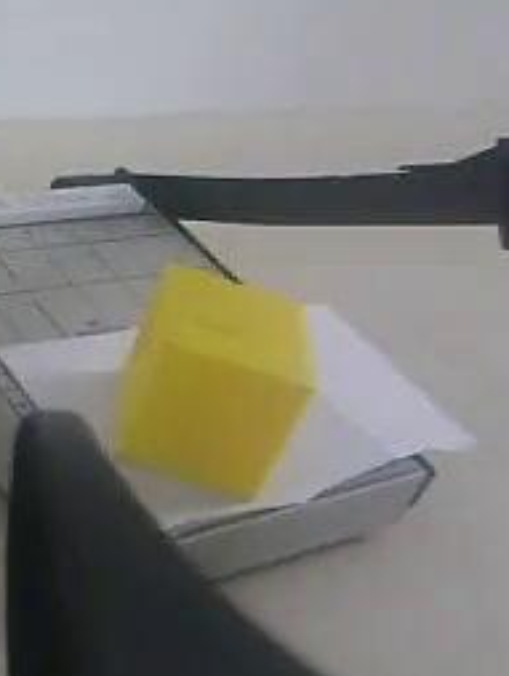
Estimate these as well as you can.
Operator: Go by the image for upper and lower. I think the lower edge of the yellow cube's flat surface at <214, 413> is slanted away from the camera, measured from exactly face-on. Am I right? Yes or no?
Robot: Yes.
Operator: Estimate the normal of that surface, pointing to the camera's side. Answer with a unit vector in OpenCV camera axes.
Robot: [0.04, 0.55, -0.83]
